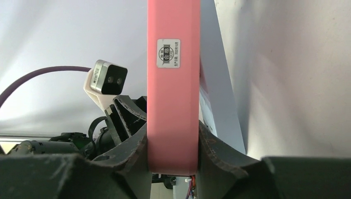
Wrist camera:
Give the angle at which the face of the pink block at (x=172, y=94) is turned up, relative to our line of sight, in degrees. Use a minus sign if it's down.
-2

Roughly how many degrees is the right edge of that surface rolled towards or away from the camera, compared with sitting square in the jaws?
Towards by 3°

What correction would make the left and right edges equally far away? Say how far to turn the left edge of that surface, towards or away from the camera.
Turn it towards the camera by 4°

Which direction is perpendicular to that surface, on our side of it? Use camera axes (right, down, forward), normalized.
(-0.05, 0.07, -1.00)

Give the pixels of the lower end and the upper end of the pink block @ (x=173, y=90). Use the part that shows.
(x=172, y=175) and (x=174, y=0)

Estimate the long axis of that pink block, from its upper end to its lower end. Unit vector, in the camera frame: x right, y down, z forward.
(-0.01, 1.00, 0.07)

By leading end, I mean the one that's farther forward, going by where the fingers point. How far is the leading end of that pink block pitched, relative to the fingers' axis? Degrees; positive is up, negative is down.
44

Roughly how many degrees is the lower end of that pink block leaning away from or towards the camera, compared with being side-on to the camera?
Away by 1°

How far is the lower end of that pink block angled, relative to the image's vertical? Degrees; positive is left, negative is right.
1

